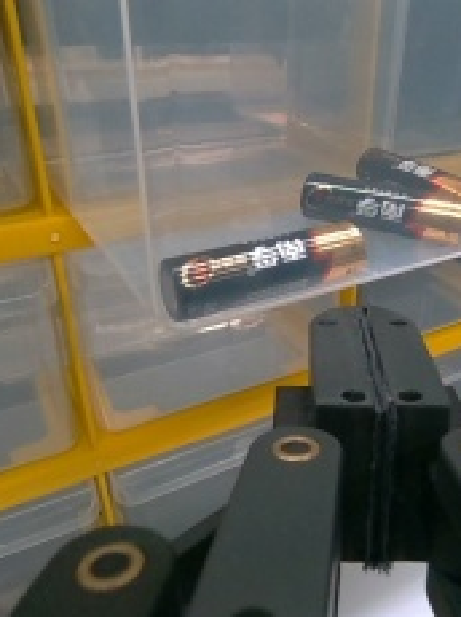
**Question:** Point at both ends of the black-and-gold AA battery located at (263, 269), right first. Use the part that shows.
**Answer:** (363, 245) and (161, 292)

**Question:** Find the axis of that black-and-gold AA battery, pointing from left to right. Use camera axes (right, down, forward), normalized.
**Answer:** x=0.89, y=-0.23, z=0.40

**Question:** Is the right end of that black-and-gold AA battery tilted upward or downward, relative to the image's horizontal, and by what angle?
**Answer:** 13° up

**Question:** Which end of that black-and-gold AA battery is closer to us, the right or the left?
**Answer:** left

